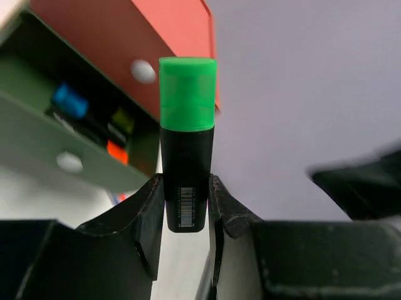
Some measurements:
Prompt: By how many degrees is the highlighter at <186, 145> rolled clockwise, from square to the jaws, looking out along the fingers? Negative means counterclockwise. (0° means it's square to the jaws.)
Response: 1

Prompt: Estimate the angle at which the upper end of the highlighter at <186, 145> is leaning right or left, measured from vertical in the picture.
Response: 0°.

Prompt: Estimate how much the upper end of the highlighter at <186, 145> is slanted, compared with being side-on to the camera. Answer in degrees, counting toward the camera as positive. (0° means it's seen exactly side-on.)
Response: 32

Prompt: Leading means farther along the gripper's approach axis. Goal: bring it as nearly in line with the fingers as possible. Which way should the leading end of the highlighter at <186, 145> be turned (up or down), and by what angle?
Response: Turn it down by 69°.

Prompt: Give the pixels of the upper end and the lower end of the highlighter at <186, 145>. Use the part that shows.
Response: <186, 57> and <186, 232>

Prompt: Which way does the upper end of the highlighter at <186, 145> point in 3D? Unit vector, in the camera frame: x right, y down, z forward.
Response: (0.03, -0.88, -0.48)

